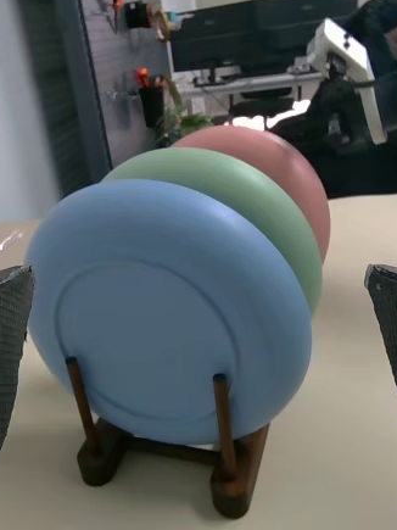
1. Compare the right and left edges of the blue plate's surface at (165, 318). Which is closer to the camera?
right
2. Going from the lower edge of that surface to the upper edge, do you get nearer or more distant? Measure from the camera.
nearer
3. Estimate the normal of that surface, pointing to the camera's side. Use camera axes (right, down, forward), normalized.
[-0.25, 0.46, -0.85]
